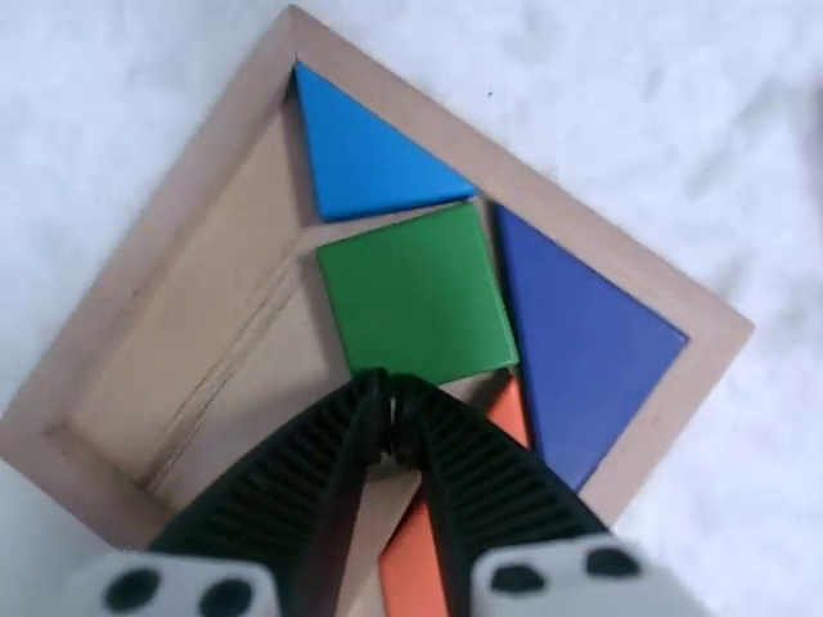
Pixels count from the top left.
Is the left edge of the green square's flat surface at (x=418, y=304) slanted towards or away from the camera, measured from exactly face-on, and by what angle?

away from the camera by 4°

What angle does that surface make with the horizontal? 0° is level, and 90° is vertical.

3°

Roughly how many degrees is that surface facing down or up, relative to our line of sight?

down by 1°

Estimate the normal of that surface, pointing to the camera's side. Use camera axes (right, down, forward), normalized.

(-0.09, 0.02, -1.00)

